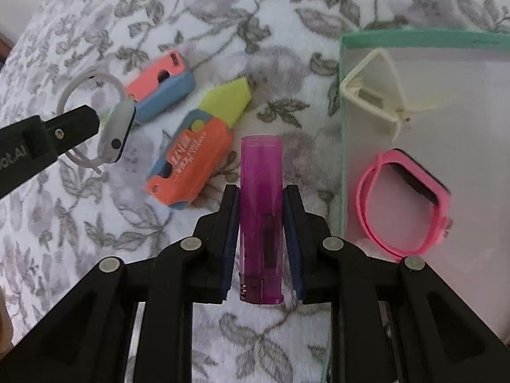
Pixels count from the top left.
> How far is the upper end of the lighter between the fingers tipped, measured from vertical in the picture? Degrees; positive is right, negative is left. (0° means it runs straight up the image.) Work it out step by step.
Ends: upper (265, 135); lower (259, 304)
Result: 2
